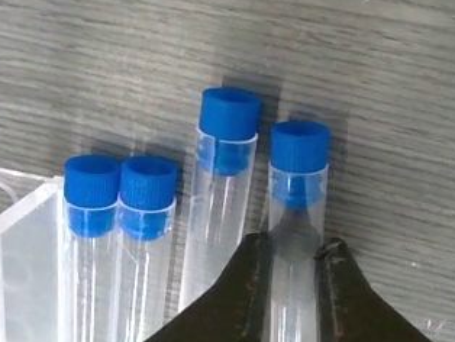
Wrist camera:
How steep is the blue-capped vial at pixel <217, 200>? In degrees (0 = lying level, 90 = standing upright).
10 degrees
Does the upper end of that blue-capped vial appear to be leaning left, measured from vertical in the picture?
Nope
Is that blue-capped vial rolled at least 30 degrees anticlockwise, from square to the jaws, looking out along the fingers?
Nope
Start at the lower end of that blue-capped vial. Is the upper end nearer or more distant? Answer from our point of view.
Nearer
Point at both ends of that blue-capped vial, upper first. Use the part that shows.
<240, 89> and <195, 313>
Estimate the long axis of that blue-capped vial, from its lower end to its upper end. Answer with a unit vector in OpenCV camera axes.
(0.17, -0.83, -0.54)
